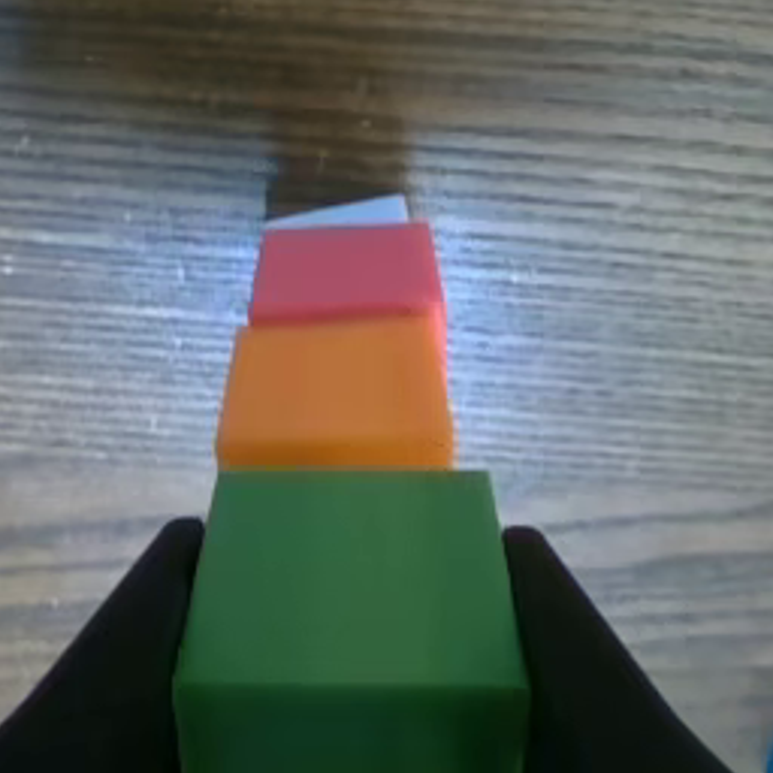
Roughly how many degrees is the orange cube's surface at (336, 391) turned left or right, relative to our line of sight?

left by 5 deg

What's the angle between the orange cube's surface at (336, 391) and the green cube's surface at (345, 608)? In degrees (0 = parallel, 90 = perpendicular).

3 deg

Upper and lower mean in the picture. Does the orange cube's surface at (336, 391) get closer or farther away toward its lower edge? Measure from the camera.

closer

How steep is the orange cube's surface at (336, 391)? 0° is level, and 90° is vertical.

84 deg

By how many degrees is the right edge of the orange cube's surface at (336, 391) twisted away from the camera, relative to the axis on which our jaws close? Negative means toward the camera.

0

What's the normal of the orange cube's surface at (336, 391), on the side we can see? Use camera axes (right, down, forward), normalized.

x=-0.03, y=-0.81, z=-0.59

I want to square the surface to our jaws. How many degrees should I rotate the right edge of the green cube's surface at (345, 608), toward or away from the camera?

turn it toward the camera by 1 deg

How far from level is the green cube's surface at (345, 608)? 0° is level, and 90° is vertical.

87 deg

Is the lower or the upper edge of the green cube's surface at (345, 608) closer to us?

lower

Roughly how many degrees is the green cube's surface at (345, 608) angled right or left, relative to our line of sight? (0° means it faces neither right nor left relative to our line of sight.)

left by 2 deg

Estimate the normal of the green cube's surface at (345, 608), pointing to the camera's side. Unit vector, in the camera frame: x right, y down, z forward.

x=0.00, y=-0.83, z=-0.56

